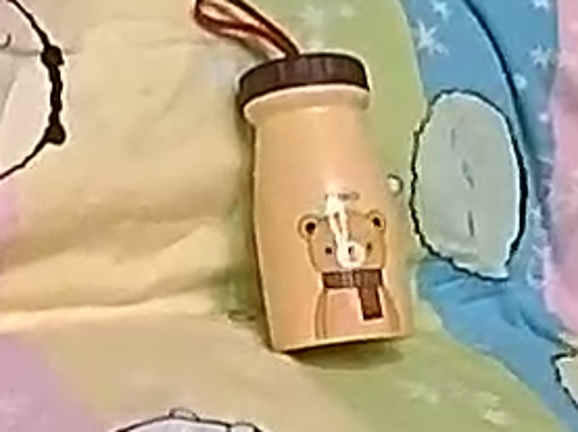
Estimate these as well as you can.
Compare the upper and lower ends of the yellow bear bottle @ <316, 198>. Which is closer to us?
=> the lower end
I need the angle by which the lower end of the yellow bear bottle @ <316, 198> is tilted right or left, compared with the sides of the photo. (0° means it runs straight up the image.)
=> 9 degrees right
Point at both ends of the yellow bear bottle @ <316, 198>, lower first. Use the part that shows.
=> <339, 352> and <290, 45>
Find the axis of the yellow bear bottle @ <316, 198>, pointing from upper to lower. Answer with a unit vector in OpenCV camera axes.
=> x=0.13, y=0.96, z=-0.26
